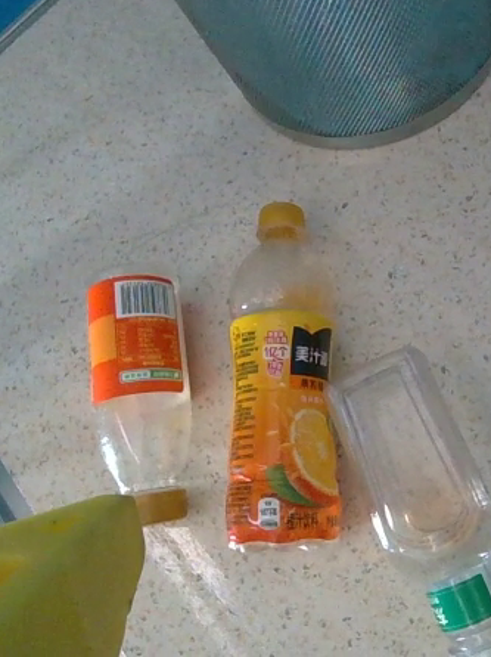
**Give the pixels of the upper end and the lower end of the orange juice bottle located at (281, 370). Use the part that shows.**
(279, 203) and (284, 547)

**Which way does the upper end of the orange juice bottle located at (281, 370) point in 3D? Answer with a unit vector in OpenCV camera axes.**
(0.01, -0.93, 0.38)

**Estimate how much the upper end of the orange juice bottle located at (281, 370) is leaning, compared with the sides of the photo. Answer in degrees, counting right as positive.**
-1

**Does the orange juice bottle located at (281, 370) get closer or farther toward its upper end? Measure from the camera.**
Farther.

